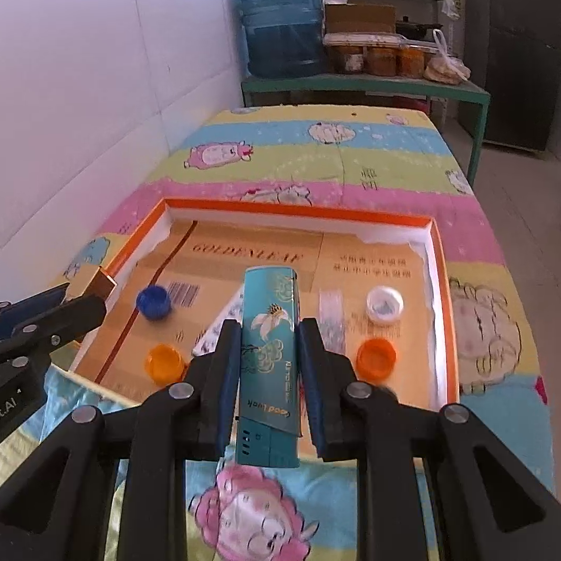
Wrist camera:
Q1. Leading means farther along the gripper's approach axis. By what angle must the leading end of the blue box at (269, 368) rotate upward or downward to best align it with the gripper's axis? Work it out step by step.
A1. Ends: upper (267, 266); lower (271, 468)
Axis, lower to upper (right, down, forward): [-0.04, -0.88, 0.47]
Fingers: [-0.03, -0.36, 0.93]
Result: turn it 41 degrees down

